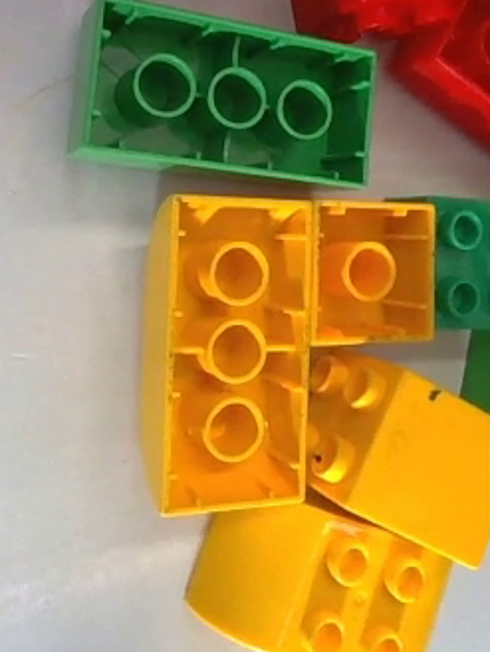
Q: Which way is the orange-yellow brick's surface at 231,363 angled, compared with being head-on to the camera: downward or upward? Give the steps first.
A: Normal (right, down, forward): [0.35, 0.09, -0.93]
Result: down
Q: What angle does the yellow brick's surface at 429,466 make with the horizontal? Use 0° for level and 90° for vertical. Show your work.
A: Normal (right, down, forward): [0.38, 0.13, -0.92]
Up: [0.39, 0.12, -0.91]
Result: 1 degree
